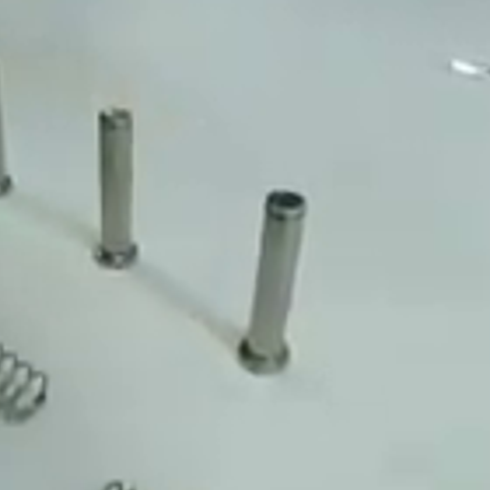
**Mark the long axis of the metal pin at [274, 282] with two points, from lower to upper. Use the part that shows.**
[260, 373] and [286, 190]

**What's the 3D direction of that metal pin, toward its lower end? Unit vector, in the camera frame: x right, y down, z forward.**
x=-0.08, y=0.82, z=0.57

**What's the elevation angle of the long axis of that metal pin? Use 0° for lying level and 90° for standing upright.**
88 degrees

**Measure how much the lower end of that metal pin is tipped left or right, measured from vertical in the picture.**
left by 8 degrees

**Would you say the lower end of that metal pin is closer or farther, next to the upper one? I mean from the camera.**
farther

